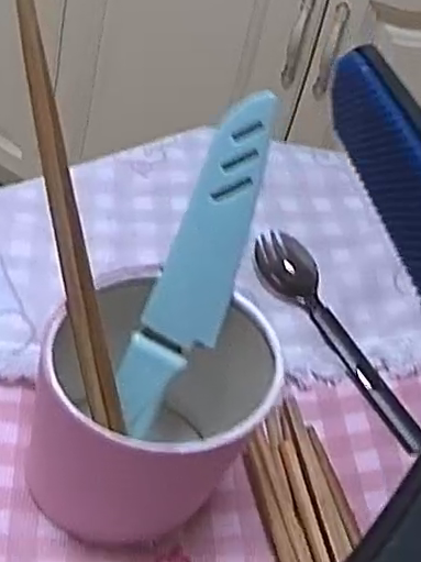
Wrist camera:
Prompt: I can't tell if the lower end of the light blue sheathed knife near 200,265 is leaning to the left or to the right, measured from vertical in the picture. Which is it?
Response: Left

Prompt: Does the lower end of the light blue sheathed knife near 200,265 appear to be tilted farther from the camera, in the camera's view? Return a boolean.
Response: True

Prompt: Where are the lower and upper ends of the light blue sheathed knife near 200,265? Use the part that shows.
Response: 121,433 and 266,90

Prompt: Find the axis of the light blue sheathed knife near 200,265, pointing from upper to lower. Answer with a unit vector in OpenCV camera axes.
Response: (-0.35, 0.91, 0.22)

